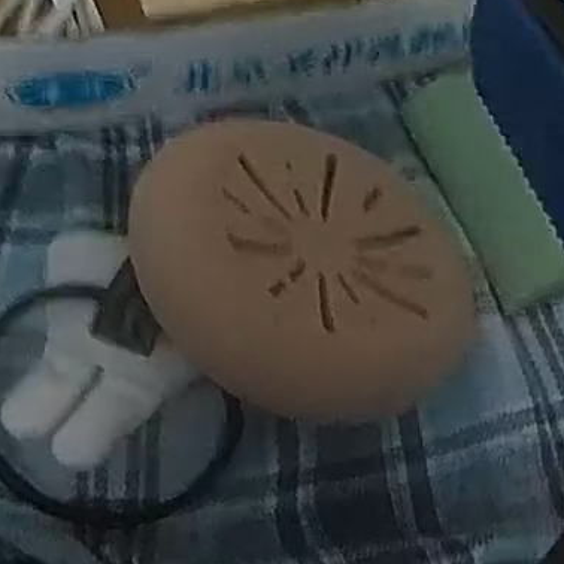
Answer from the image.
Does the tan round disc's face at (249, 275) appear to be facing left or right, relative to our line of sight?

right

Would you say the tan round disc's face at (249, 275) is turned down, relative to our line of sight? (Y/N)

N

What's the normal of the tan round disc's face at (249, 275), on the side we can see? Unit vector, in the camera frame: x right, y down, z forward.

x=0.52, y=-0.55, z=-0.65

